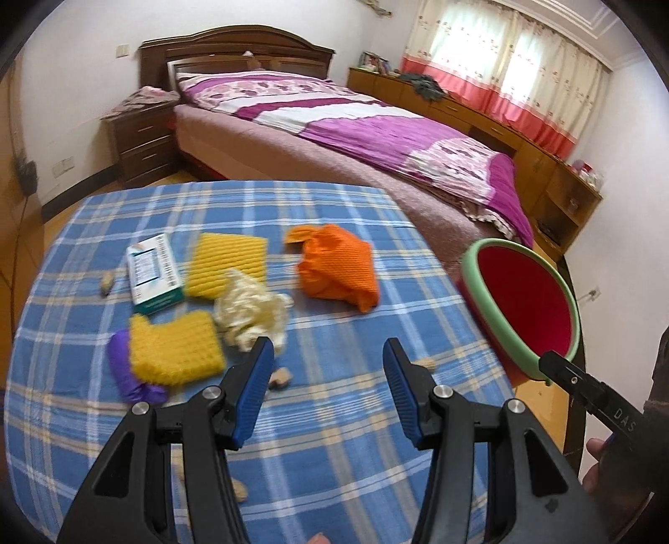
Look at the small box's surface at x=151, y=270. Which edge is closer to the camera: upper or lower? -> The lower edge
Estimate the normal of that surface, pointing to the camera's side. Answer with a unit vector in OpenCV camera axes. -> (0.20, -0.69, -0.70)
